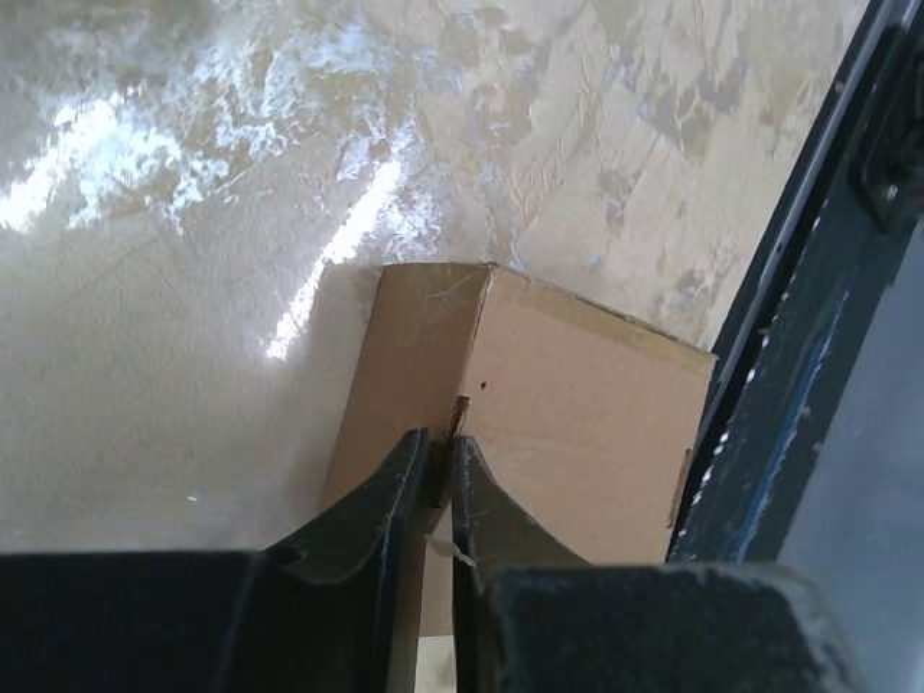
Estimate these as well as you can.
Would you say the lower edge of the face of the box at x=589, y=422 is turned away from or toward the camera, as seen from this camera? Away from the camera
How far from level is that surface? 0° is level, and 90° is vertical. 4°
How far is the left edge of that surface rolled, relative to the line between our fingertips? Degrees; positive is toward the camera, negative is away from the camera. 30
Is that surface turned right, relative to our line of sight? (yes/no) Yes
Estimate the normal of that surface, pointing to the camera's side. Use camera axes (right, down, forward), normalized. x=0.50, y=0.10, z=-0.86
